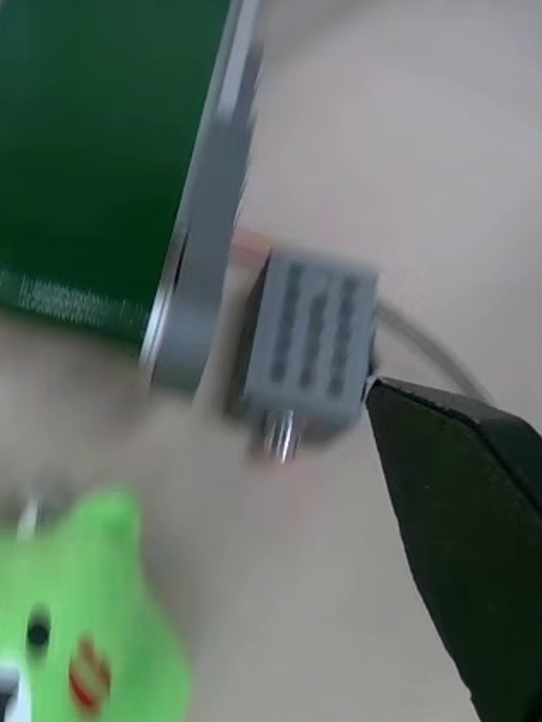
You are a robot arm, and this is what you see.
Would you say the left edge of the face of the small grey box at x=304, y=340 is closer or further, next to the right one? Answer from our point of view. closer
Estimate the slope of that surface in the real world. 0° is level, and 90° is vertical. 1°
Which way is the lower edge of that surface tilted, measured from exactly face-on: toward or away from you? toward me
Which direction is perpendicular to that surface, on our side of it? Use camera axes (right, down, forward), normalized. (0.27, -0.38, -0.88)
